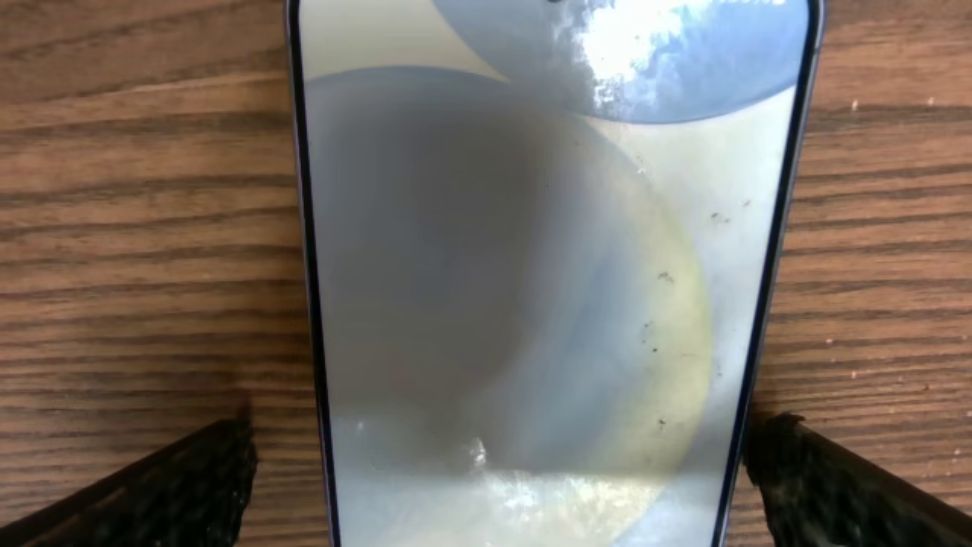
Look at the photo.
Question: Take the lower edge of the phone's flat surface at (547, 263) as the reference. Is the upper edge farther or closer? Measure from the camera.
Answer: Closer

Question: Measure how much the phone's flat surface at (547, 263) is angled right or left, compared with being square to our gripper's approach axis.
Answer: 1° left

